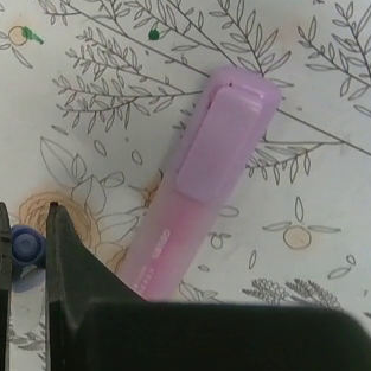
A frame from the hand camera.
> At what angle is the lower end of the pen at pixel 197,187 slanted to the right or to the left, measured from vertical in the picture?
To the left by 26°
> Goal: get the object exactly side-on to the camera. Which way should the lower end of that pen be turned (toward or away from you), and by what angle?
Turn it toward me by 27°
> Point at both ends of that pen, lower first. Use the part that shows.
142,297 and 253,72
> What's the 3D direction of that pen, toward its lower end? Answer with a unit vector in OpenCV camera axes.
x=-0.38, y=0.81, z=0.44
